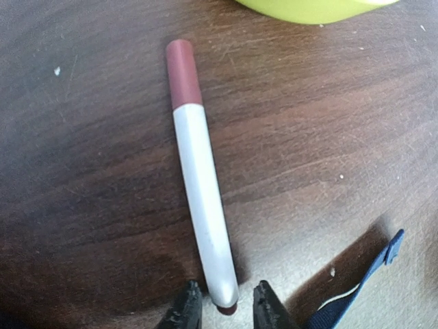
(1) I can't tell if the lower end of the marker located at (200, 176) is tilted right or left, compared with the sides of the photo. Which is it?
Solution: right
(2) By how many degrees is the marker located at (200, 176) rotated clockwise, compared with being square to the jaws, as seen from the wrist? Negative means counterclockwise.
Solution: -11
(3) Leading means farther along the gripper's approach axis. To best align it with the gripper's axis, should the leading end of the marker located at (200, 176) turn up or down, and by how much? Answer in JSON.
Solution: {"turn": "down", "degrees": 66}
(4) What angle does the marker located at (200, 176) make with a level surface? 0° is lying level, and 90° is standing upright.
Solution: 2 deg
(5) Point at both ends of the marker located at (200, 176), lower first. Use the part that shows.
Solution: (228, 311) and (178, 39)
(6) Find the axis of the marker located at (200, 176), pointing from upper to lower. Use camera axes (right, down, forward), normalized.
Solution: [0.18, 0.98, -0.02]
